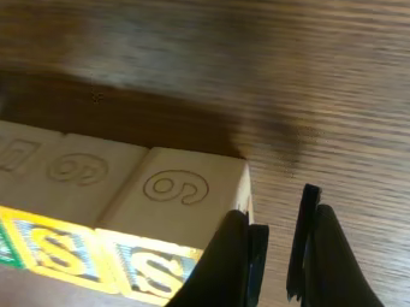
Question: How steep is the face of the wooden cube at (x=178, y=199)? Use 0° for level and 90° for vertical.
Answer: 87 degrees

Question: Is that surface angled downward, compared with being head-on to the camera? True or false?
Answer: false

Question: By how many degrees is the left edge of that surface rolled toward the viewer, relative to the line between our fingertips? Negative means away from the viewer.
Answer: -1

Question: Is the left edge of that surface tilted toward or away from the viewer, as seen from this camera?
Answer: away from the viewer

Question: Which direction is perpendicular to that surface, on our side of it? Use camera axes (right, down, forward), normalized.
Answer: [-0.09, -0.71, -0.70]

